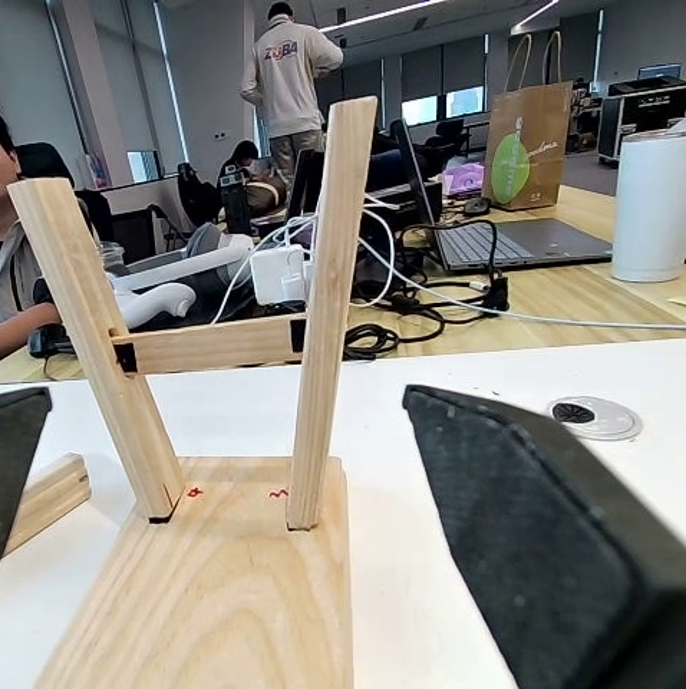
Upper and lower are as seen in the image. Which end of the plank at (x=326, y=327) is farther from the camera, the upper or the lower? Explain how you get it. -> Ends: upper (x=357, y=97); lower (x=300, y=530)
Axis, lower to upper (right, down, forward): (0.13, -0.96, -0.24)
Result: the lower end
